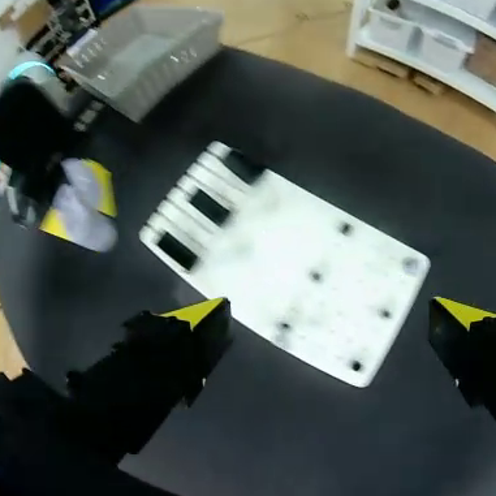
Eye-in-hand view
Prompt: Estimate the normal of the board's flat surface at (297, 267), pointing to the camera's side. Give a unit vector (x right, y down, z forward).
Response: (-0.20, -0.26, -0.94)

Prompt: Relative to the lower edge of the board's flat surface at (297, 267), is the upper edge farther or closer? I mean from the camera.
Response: farther

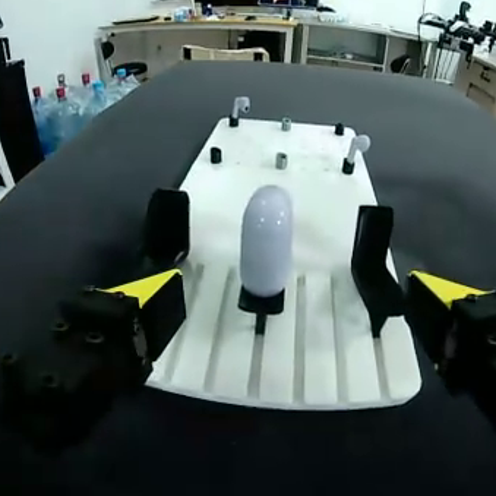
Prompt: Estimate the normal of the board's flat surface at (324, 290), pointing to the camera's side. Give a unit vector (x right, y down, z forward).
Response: (-0.01, -0.70, -0.72)

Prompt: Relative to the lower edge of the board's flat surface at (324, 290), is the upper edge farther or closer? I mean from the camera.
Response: farther

